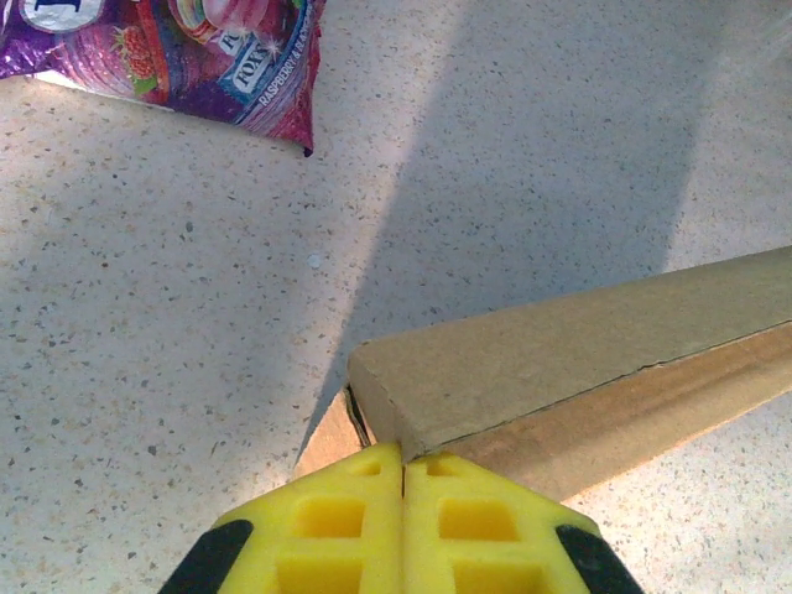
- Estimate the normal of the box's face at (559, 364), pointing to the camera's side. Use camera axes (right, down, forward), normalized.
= (0.04, -0.93, -0.37)
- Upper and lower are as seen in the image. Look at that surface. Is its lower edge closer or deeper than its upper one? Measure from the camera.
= Closer.
